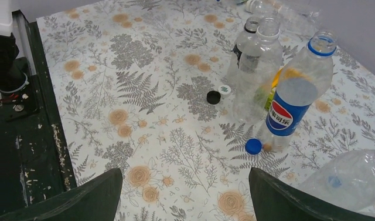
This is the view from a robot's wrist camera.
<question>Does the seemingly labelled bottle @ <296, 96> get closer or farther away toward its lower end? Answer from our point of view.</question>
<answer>farther away</answer>
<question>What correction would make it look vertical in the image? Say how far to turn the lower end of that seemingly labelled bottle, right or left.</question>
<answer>turn it 29 degrees right</answer>
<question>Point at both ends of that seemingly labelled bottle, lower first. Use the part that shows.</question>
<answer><266, 150> and <331, 32></answer>
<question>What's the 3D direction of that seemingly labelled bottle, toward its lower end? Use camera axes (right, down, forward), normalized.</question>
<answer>(-0.02, 0.68, 0.74)</answer>
